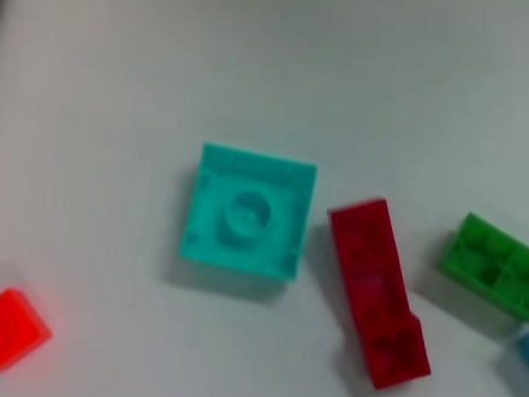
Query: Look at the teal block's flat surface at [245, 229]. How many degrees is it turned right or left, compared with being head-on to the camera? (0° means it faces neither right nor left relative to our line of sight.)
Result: 5 degrees left
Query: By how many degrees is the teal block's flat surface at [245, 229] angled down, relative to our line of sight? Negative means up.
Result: -10
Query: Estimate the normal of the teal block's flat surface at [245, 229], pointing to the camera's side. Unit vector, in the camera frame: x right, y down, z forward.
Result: [-0.07, -0.22, -0.97]
